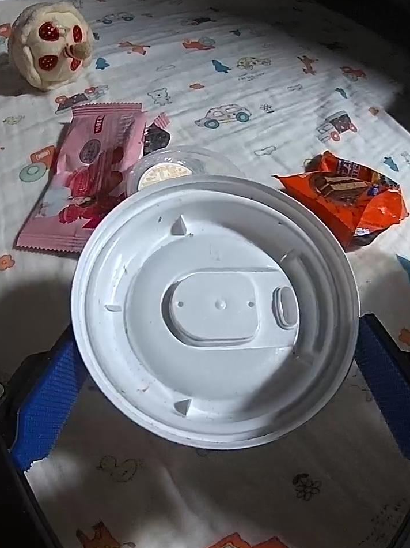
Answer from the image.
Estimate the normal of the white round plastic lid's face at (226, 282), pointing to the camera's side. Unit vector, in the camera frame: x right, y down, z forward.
x=0.11, y=-0.33, z=-0.94
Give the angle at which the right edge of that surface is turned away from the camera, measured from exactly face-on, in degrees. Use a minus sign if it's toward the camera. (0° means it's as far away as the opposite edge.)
10
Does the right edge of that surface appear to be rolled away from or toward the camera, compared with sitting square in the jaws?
Away
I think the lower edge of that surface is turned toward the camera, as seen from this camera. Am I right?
Yes
